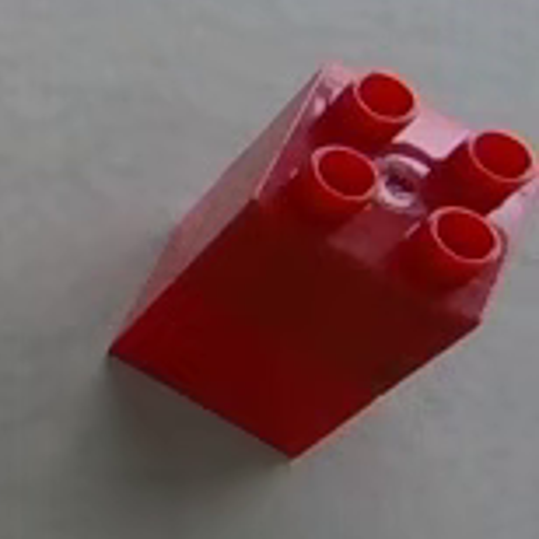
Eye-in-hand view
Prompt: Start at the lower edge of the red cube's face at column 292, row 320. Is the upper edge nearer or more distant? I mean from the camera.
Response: Nearer.

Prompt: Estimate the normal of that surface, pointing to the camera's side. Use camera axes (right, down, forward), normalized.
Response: x=-0.26, y=0.57, z=-0.78

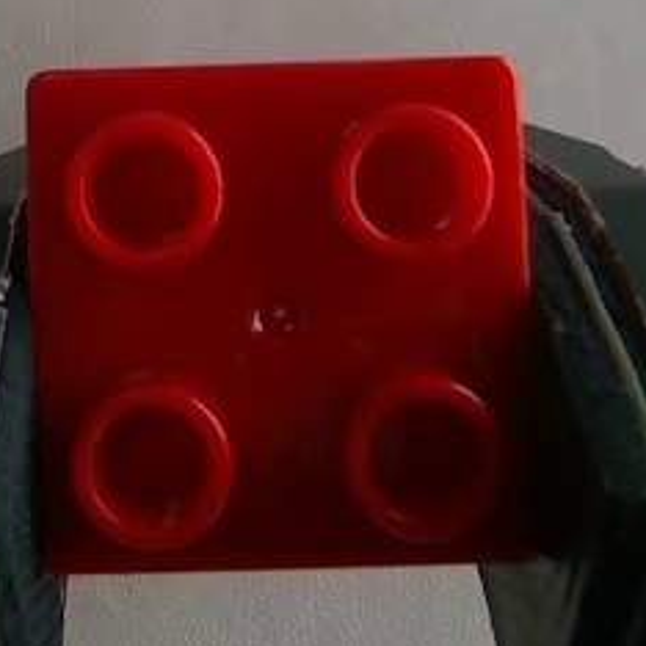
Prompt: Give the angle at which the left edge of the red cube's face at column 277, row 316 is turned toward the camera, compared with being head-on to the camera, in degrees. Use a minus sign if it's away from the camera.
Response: 4

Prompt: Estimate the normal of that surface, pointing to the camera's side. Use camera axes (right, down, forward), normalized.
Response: x=0.10, y=0.19, z=-0.98

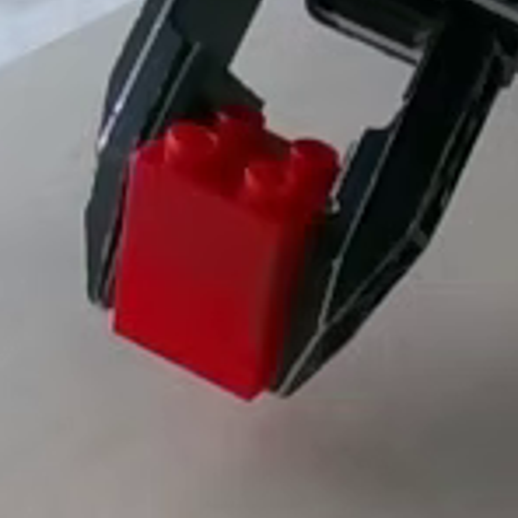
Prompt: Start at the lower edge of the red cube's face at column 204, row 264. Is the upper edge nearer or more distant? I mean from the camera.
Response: Nearer.

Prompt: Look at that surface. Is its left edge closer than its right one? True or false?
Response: False.

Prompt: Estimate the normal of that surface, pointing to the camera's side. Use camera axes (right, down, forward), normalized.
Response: x=-0.49, y=0.27, z=-0.83

